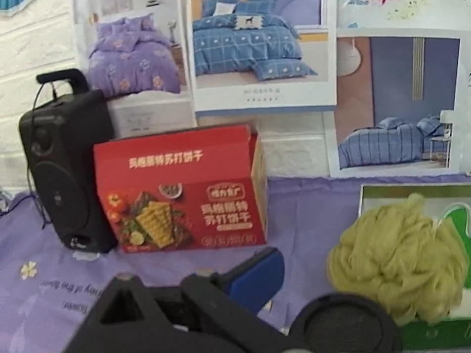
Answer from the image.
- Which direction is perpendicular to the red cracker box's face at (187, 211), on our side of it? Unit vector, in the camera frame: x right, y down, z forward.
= [-0.13, 0.50, -0.85]
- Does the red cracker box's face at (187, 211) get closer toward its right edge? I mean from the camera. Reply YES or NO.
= YES
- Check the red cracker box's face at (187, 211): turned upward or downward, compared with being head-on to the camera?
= down
